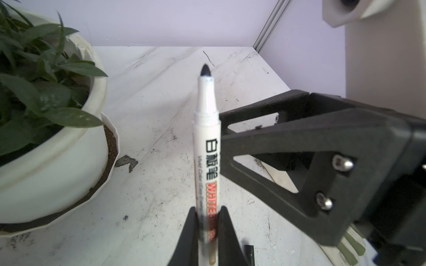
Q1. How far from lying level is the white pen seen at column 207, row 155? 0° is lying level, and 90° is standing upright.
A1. 45°.

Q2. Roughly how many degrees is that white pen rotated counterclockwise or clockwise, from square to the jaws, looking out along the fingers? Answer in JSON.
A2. {"direction": "CCW", "degrees": 1}

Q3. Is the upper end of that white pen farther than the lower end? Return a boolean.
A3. False

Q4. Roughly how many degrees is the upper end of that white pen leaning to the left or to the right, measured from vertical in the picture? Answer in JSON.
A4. {"direction": "left", "degrees": 1}

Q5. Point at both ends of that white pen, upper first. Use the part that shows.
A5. column 205, row 64 and column 208, row 265

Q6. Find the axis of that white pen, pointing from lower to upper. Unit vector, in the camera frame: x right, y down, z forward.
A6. (0.00, -0.96, -0.26)

